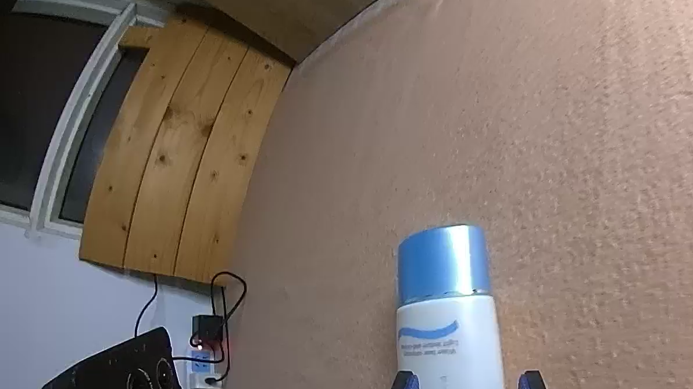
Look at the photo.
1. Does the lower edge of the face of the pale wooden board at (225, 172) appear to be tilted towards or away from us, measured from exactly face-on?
towards
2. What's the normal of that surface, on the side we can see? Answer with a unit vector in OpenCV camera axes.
(0.31, -0.17, -0.93)
